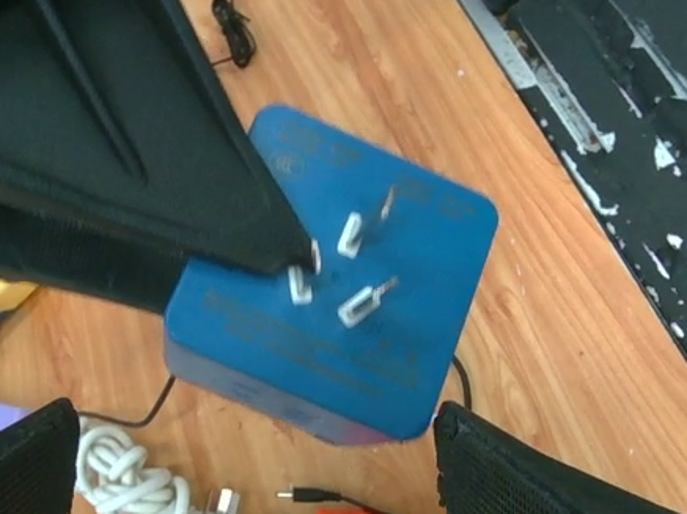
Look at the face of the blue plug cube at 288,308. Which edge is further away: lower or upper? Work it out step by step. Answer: Normal (right, down, forward): x=0.19, y=-0.26, z=-0.95
Result: The upper edge
